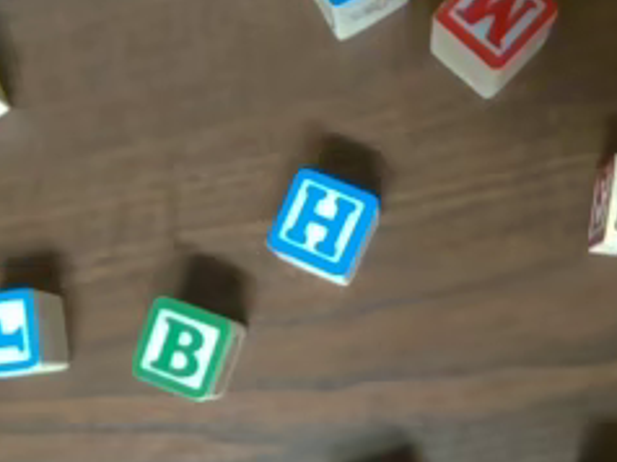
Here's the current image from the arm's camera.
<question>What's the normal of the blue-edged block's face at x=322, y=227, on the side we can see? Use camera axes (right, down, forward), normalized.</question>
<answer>(-0.11, -0.17, -0.98)</answer>
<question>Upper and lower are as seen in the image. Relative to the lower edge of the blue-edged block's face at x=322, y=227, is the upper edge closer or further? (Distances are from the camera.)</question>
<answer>further</answer>
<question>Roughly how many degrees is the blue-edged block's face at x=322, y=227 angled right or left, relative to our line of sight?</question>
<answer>5° left</answer>
